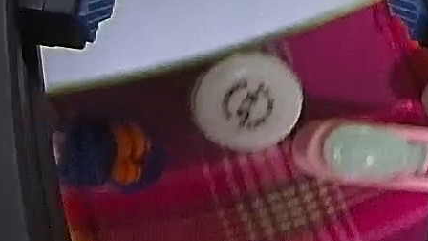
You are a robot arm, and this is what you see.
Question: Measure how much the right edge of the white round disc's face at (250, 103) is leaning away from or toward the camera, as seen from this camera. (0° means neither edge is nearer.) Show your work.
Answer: Normal (right, down, forward): [0.21, 0.05, -0.98]
Result: 15° away

